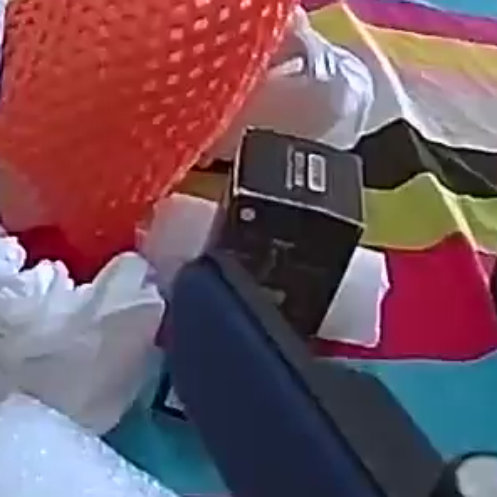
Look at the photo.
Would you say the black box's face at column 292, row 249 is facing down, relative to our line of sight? yes
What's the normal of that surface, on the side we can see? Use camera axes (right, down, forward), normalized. (-0.01, 0.52, -0.86)
